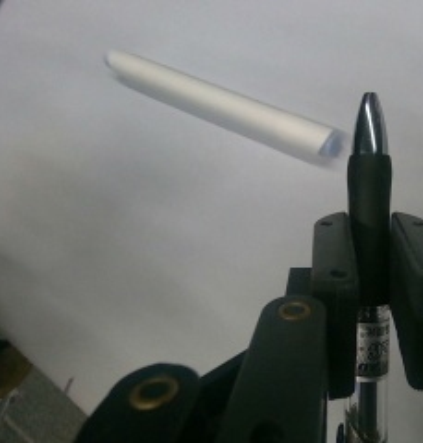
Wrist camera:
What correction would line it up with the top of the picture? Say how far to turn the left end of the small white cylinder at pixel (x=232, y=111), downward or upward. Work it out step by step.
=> Ends: left (x=105, y=61); right (x=340, y=154)
Result: turn it 22 degrees downward
